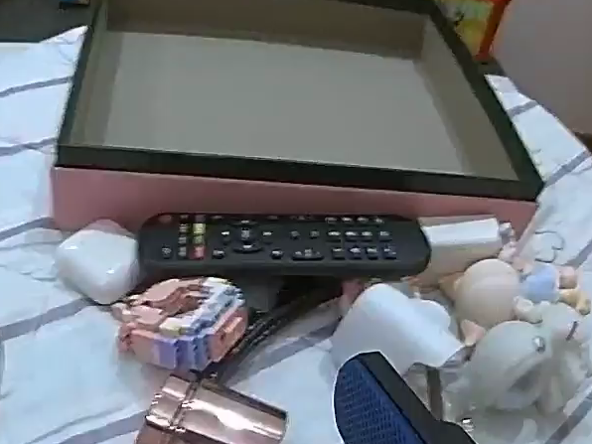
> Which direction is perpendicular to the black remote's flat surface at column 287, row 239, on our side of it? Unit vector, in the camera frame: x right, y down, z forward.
[0.11, -0.78, -0.61]
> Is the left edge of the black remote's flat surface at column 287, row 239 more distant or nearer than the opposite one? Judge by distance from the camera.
Nearer
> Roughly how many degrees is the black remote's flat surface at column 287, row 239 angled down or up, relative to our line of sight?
50° up
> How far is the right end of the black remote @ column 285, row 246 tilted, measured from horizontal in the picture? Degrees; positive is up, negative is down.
0
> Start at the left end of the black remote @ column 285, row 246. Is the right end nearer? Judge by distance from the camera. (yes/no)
No
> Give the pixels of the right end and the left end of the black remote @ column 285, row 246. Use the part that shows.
column 430, row 243 and column 138, row 245
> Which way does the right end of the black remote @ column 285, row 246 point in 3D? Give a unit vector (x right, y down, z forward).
[0.99, 0.00, 0.17]
